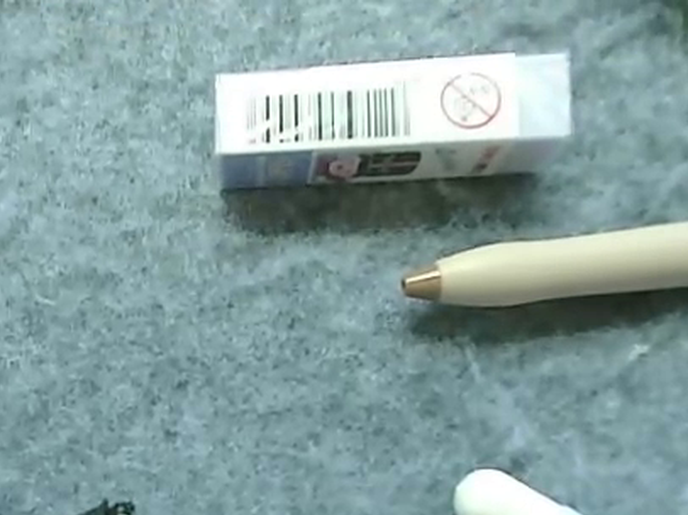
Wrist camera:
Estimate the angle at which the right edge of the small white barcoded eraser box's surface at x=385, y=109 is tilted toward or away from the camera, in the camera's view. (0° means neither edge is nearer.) 9° away from the camera.
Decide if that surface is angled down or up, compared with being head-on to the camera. Up.
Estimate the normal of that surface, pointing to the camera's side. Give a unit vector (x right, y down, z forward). x=0.10, y=-0.28, z=-0.95
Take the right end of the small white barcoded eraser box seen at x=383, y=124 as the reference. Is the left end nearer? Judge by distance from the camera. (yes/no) Yes.
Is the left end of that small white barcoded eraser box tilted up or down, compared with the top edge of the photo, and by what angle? 3° down.
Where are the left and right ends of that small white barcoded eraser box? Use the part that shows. x=215, y=132 and x=573, y=116
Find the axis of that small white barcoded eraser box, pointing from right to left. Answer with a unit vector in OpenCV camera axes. x=-0.99, y=0.00, z=-0.13
